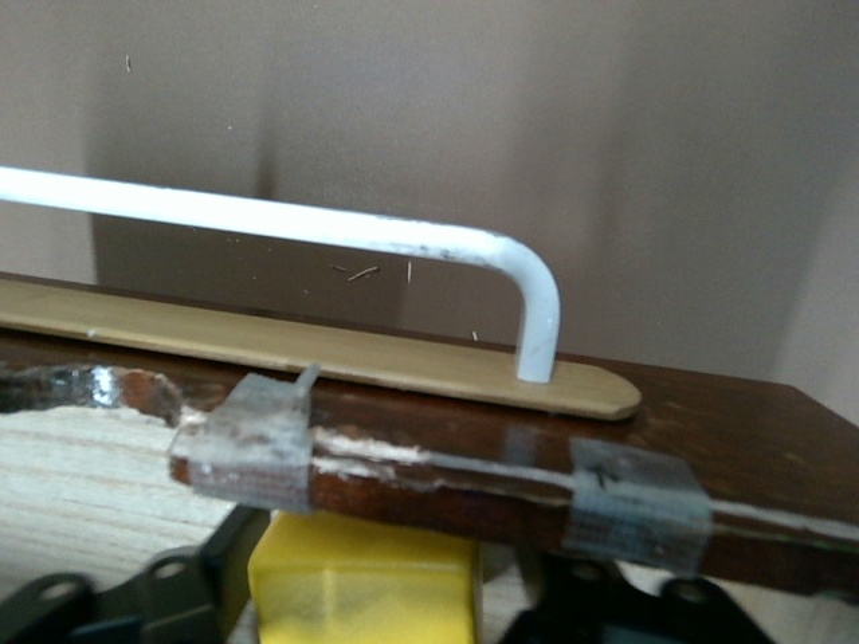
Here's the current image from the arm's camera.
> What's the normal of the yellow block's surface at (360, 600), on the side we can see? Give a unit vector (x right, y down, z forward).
[-0.08, 0.24, -0.97]
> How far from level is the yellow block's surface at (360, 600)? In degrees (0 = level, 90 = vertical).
3 deg
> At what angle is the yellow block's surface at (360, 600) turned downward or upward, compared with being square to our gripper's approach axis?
downward by 7 deg
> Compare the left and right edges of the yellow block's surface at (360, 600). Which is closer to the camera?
the right edge
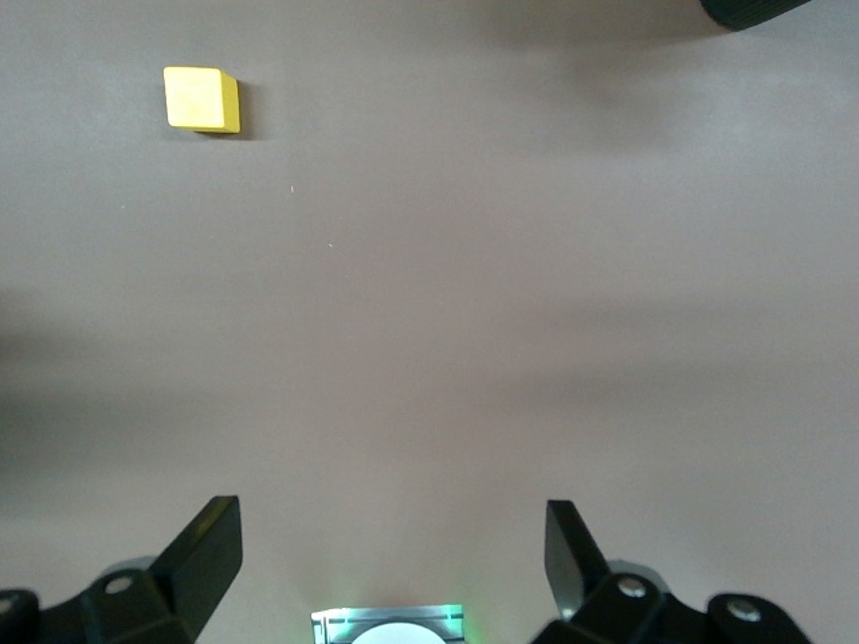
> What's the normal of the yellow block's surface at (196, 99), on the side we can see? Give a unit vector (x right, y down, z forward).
[0.10, 0.26, -0.96]
